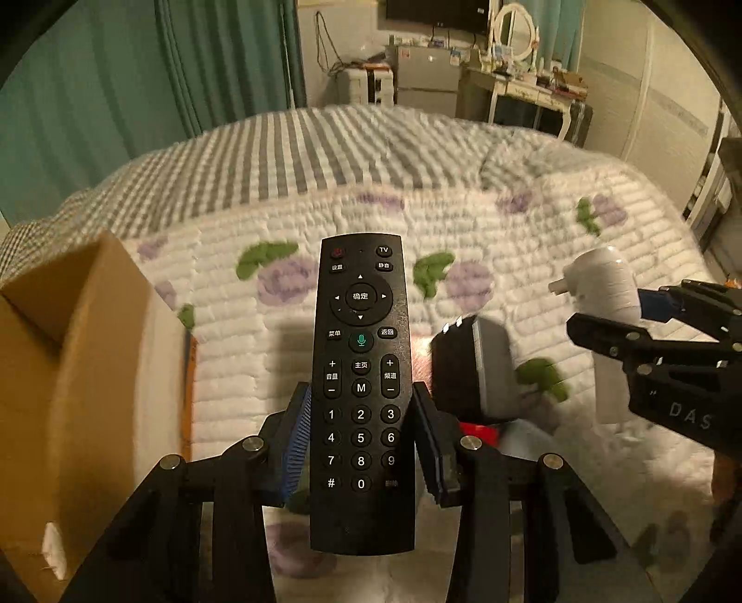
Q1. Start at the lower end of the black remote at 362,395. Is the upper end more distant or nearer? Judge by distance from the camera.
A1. More distant

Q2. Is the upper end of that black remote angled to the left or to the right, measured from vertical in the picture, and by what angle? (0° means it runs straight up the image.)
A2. 0 deg

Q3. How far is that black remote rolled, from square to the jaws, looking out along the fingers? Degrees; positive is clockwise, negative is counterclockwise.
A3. 0

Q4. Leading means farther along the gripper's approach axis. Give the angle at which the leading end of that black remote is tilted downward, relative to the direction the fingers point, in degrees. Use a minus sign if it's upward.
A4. -49

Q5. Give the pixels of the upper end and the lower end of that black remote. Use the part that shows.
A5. 360,233 and 363,555

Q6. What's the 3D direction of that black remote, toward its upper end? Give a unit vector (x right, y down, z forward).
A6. x=-0.02, y=-0.88, z=0.48

